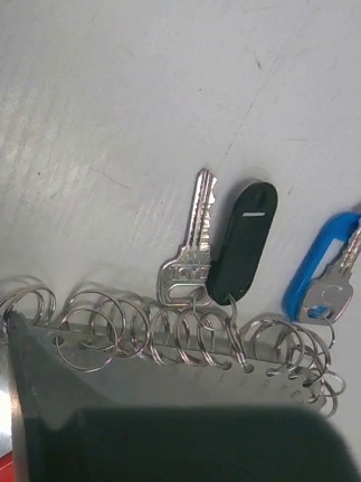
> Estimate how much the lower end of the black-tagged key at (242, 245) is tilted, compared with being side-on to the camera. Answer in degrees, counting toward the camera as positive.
-14
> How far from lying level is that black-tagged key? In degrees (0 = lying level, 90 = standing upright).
4°
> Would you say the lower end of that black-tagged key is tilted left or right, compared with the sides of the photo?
left
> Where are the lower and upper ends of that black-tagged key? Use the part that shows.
(221, 305) and (265, 182)
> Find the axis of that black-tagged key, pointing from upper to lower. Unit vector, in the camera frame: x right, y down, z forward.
(-0.25, 0.93, 0.26)
